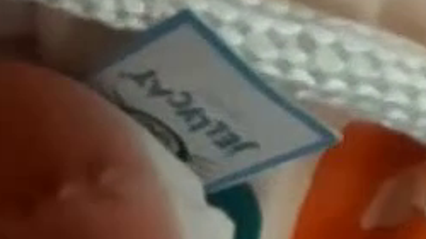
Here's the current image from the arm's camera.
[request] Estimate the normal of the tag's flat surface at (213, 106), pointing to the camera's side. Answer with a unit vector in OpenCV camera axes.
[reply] x=-0.08, y=0.70, z=-0.71
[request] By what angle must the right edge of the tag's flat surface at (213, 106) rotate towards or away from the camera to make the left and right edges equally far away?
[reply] Turn it away from the camera by 6 deg.
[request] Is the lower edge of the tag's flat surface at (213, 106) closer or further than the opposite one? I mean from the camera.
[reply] Further.
